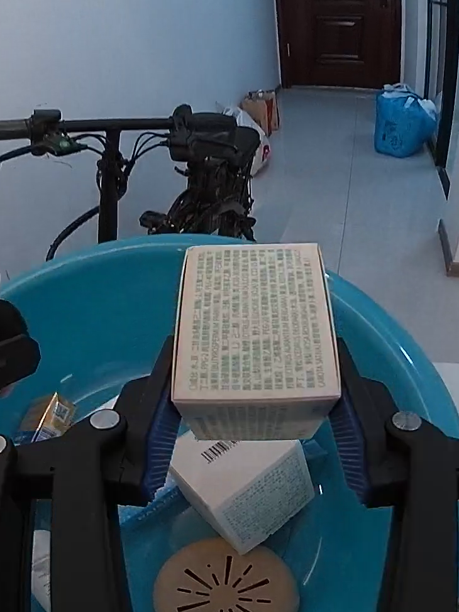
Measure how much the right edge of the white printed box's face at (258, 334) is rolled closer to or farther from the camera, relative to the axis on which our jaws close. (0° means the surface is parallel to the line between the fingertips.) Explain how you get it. Normal (right, down, forward): [-0.06, -0.49, -0.87]
Line between the fingertips: [1.00, 0.01, -0.05]
Result: Closer to the camera by 1 degree
